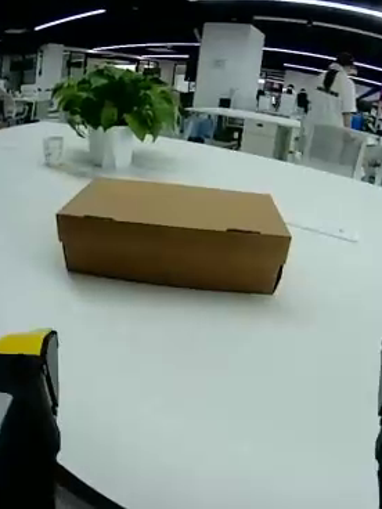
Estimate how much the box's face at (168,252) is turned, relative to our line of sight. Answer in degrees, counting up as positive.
-34
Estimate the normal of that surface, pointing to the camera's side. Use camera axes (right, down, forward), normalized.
(-0.07, 0.56, -0.83)
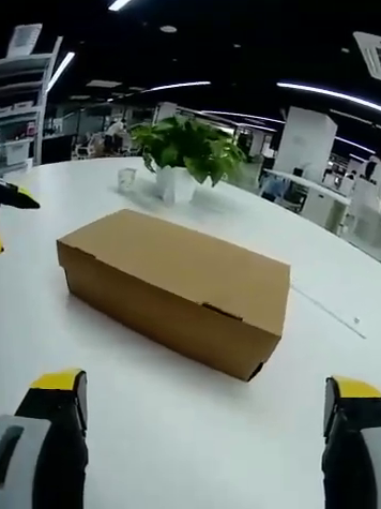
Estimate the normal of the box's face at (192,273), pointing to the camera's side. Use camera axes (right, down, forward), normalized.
(0.16, -0.86, -0.49)
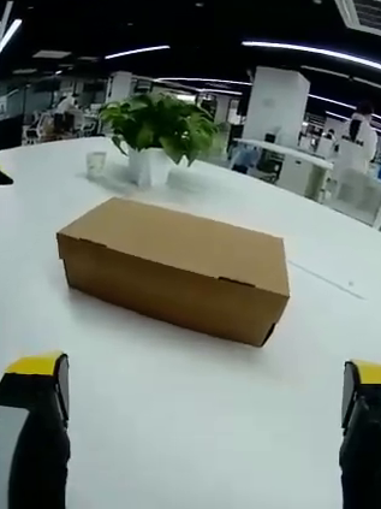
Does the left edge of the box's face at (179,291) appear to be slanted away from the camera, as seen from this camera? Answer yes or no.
yes
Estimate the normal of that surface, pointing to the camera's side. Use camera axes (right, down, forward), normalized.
(-0.27, 0.50, -0.82)
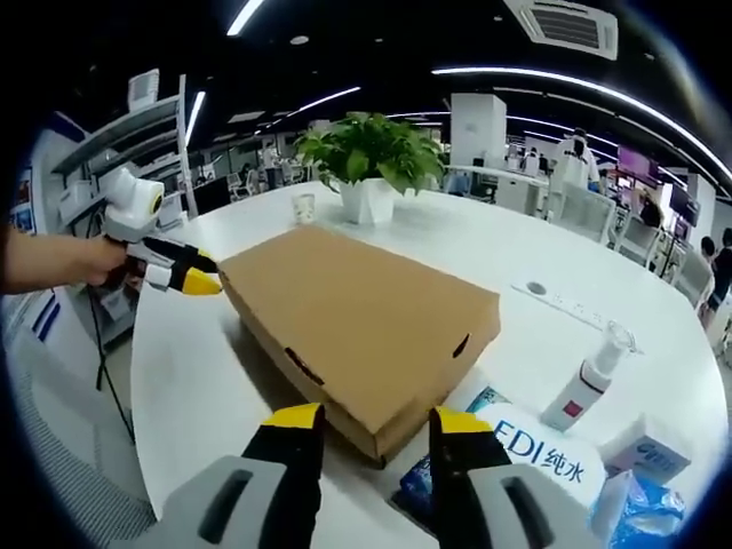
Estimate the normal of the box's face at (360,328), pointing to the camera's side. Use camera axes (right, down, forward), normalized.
(-0.07, -0.86, -0.50)
